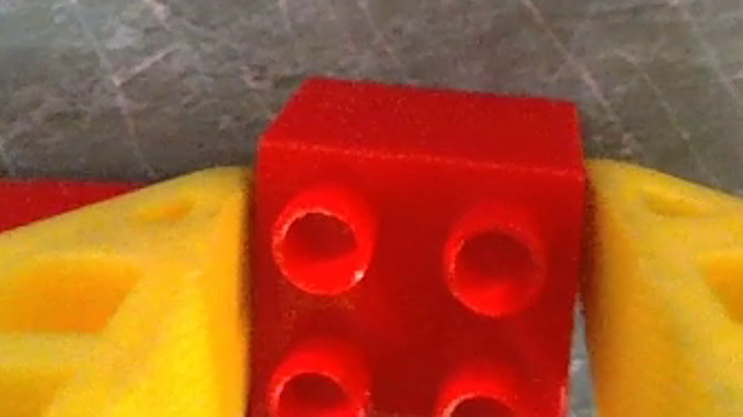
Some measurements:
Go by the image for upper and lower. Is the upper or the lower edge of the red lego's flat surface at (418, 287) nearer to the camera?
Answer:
upper
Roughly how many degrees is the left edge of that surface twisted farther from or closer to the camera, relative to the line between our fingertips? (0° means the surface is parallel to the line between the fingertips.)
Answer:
farther by 5 degrees
